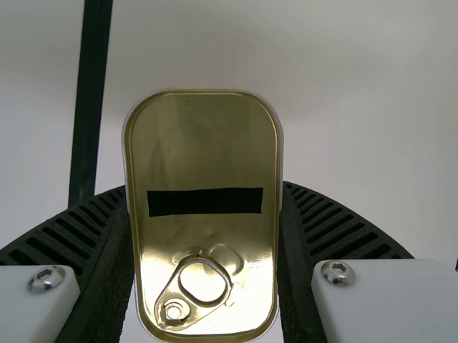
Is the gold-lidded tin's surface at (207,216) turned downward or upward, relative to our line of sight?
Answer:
Down.
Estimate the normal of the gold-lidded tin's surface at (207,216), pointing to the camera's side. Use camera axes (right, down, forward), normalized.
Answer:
x=0.04, y=0.10, z=-0.99
